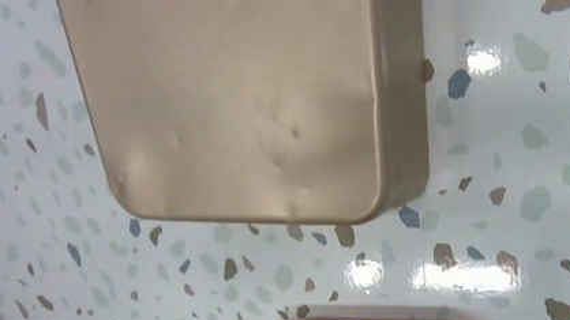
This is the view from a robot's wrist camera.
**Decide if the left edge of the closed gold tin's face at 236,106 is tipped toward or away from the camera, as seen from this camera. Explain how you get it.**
Normal (right, down, forward): (-0.57, 0.11, -0.81)
Result: Away

